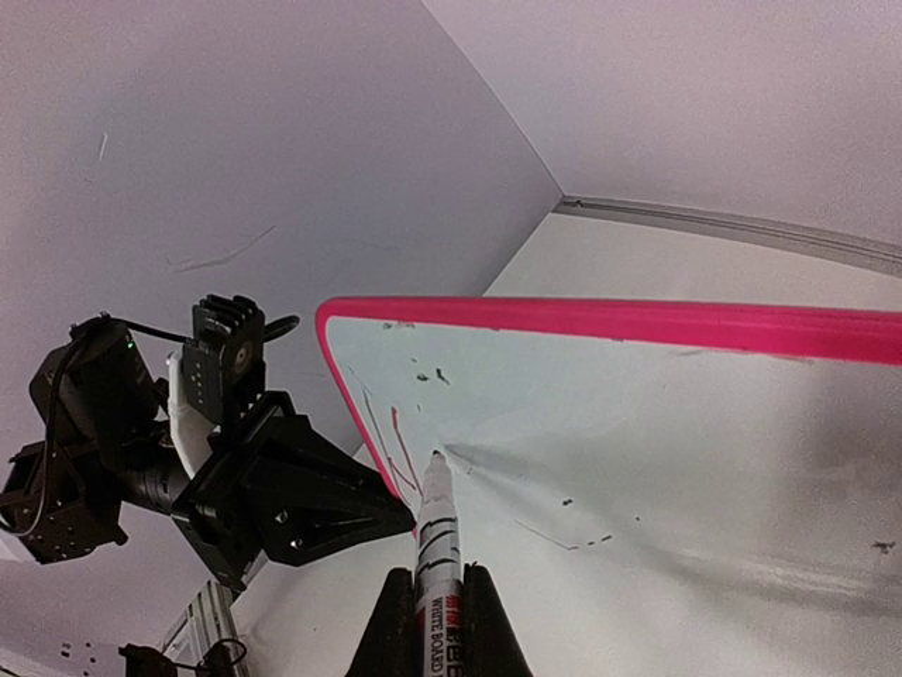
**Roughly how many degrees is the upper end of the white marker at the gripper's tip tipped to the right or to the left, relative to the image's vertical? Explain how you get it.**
Ends: upper column 439, row 452; lower column 437, row 676
Result: 0 degrees

